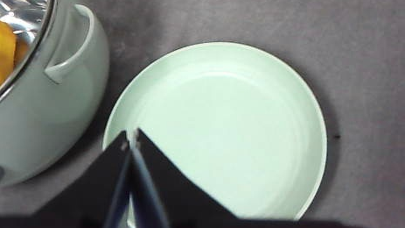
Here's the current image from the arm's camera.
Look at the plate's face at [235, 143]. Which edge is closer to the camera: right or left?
the right edge
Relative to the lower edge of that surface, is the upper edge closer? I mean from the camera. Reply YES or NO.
NO
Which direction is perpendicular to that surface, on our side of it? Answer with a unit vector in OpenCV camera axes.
[-0.23, -0.36, -0.90]
